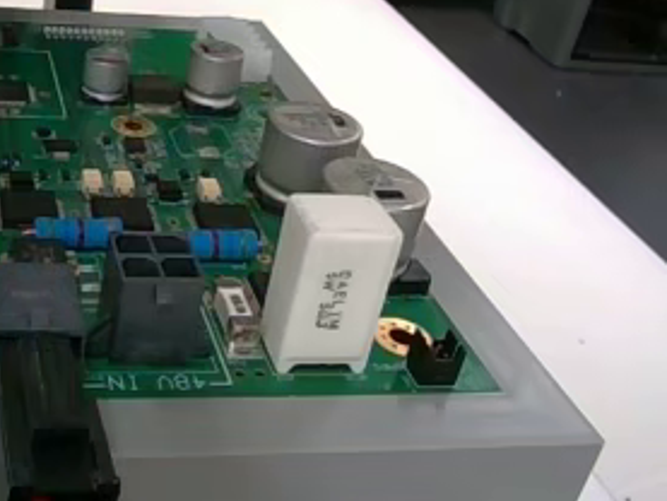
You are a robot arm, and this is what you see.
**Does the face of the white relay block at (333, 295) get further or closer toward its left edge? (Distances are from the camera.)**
Closer.

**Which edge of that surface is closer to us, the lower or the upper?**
The upper edge.

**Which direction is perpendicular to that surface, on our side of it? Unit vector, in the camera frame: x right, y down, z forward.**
x=0.28, y=0.56, z=-0.78

